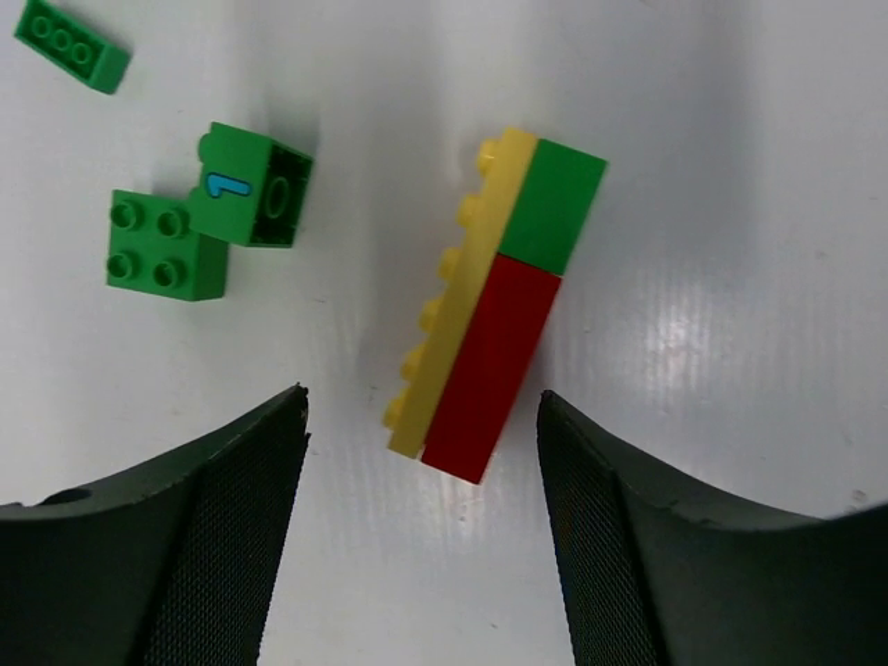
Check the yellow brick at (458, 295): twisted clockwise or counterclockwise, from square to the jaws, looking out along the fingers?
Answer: clockwise
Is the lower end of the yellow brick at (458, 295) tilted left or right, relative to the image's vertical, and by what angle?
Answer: 21 degrees left
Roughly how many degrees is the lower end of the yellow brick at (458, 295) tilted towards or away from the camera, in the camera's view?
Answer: 6 degrees away
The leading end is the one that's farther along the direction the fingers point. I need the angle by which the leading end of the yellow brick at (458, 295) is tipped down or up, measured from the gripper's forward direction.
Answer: 50 degrees up
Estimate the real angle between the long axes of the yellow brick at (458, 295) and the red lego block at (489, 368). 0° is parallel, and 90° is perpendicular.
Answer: 1 degree
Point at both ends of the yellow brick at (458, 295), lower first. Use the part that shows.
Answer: (398, 452) and (520, 130)
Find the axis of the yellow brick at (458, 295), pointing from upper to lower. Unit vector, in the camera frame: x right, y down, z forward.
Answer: x=-0.35, y=0.92, z=0.17
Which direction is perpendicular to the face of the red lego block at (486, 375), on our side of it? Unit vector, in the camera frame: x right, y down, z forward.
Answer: x=-0.11, y=0.15, z=-0.98
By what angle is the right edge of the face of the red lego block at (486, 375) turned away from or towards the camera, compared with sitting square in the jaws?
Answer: 6 degrees towards
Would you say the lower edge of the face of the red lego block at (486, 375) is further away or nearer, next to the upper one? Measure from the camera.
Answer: further away
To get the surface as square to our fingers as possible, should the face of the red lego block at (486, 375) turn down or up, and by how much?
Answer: turn it 42 degrees down
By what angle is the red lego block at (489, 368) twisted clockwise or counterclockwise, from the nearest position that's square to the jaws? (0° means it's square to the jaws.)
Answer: 24 degrees clockwise
